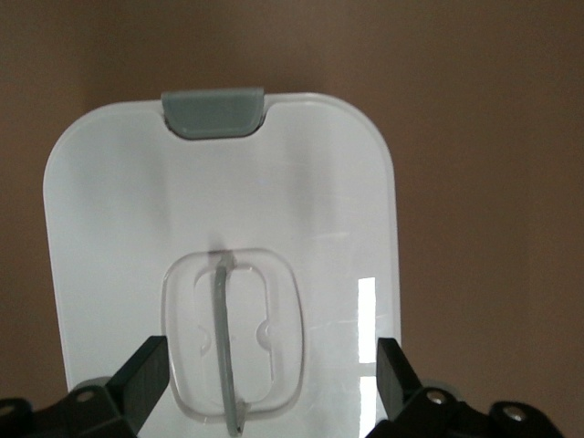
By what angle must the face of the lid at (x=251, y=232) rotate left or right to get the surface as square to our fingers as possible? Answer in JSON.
{"turn": "left", "degrees": 3}
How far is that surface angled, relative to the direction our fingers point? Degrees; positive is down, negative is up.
3
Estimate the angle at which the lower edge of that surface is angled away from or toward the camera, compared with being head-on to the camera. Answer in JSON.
{"direction": "away", "degrees": 9}
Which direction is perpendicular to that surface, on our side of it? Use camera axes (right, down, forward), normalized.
x=0.04, y=0.13, z=-0.99
